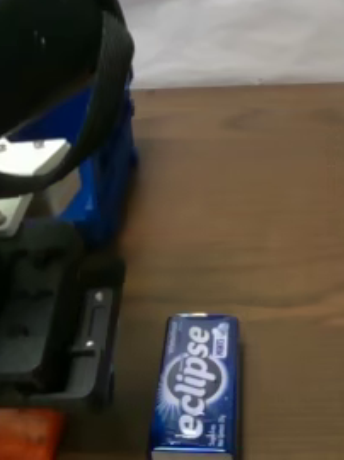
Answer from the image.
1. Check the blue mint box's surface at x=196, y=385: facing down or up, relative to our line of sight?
up
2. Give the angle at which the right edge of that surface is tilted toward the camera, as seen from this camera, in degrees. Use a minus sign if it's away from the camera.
5
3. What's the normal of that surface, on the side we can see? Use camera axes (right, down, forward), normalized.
(-0.09, -0.78, -0.62)
